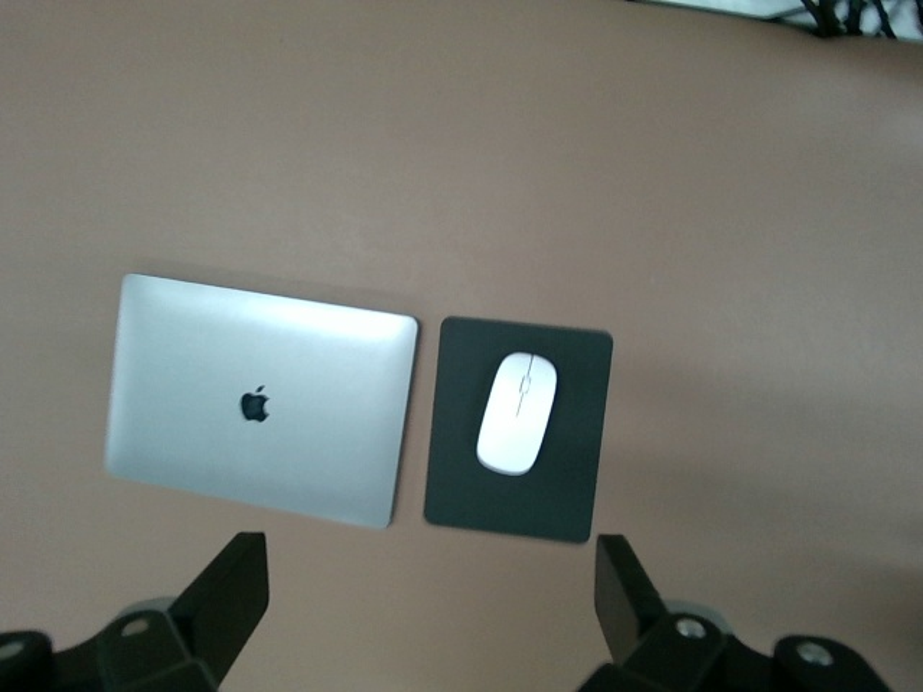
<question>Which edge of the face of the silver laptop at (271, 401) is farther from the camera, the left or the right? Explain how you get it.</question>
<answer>Normal (right, down, forward): (-0.11, 0.06, -0.99)
Result: left</answer>
